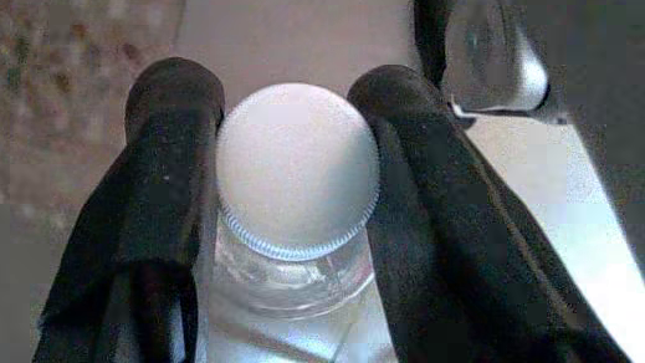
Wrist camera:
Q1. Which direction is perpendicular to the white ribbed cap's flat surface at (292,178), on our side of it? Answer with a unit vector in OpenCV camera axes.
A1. x=0.16, y=0.01, z=-0.99

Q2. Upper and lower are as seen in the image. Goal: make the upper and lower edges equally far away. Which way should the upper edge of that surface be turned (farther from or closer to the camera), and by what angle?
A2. 0°

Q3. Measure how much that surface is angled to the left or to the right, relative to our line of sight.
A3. 6° to the right

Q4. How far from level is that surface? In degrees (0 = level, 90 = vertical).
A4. 28°

